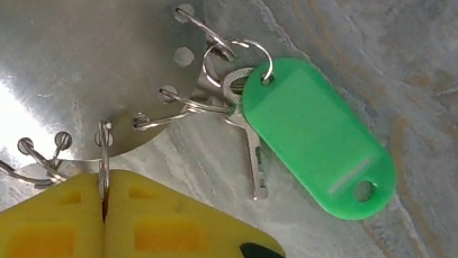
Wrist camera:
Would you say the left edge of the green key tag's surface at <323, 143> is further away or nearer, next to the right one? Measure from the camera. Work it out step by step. Normal (right, down, forward): (0.20, 0.22, -0.95)
Result: nearer
